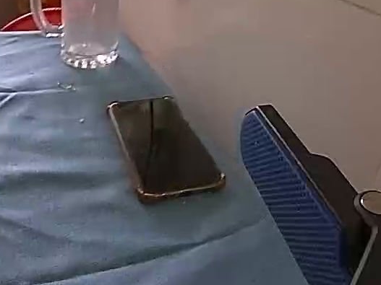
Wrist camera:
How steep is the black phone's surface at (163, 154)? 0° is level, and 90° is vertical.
4 deg.
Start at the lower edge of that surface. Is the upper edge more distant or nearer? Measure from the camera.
More distant.
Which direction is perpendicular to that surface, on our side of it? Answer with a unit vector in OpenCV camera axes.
(0.08, -0.81, -0.58)
